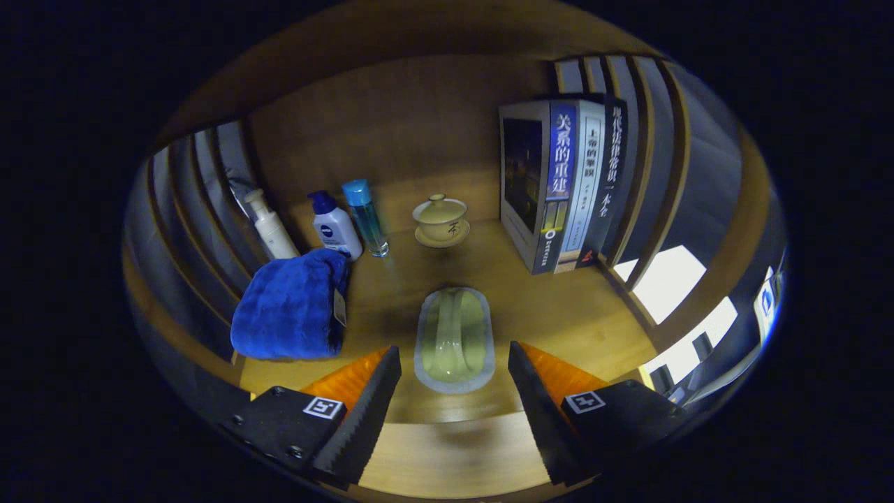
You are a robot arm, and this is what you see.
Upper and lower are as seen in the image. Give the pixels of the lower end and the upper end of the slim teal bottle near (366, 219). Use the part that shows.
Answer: (382, 256) and (352, 180)
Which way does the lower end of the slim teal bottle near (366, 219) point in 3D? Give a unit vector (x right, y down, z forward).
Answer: (0.08, 0.73, 0.68)
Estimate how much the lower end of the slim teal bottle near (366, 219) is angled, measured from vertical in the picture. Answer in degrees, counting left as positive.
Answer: -21
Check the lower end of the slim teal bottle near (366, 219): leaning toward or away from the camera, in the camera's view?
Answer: Away.
